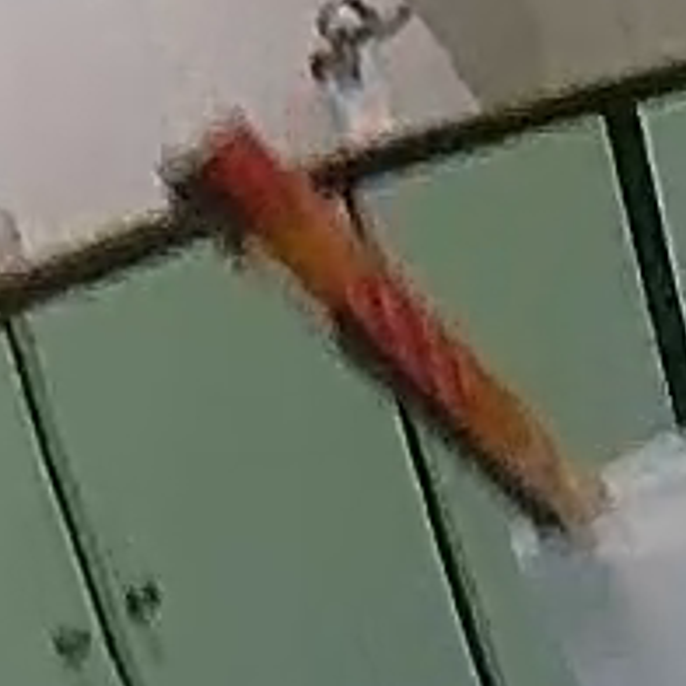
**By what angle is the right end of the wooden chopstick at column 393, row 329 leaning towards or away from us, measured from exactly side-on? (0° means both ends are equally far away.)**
10° away from us.

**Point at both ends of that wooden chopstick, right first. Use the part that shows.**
column 592, row 524 and column 197, row 137

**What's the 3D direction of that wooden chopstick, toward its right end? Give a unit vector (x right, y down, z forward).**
(0.71, 0.68, 0.17)

